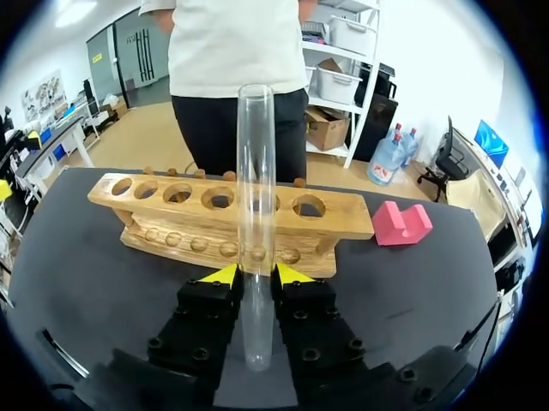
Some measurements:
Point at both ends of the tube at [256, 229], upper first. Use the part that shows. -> [255, 85] and [260, 371]
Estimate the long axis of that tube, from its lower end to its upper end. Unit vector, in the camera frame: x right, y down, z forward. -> [-0.02, -1.00, 0.06]
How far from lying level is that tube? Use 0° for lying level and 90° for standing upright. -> 37°
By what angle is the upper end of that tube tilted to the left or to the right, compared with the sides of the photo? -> 1° to the left
